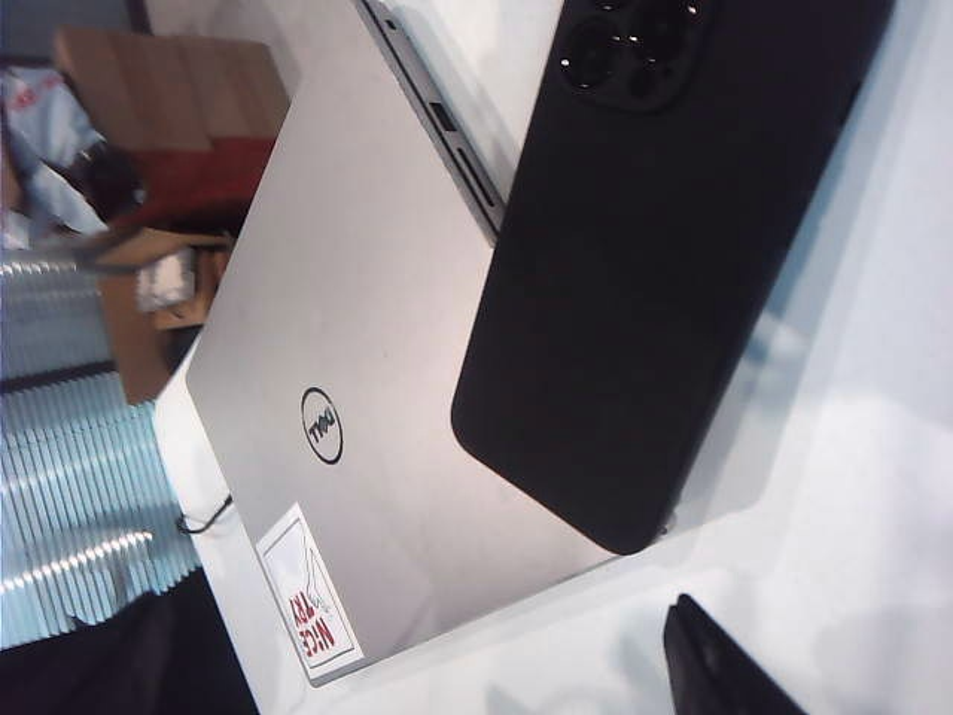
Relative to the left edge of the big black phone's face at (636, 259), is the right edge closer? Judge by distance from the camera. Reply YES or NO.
YES
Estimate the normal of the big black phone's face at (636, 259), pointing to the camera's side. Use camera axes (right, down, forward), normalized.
(-0.62, 0.13, -0.78)
